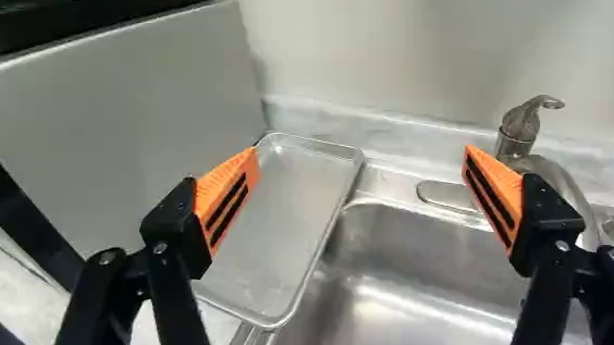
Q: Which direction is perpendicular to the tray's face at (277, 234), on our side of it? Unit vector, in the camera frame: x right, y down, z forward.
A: x=-0.13, y=-0.72, z=-0.68
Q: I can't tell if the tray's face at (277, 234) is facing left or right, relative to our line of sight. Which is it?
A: Left
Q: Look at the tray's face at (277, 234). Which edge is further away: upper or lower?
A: Upper
